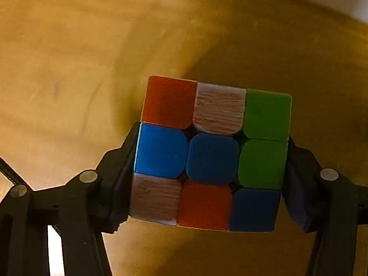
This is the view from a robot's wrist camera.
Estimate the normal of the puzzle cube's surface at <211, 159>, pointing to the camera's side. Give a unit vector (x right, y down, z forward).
(-0.01, 0.01, -1.00)

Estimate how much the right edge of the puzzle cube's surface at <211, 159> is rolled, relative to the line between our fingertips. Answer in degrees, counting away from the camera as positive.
4

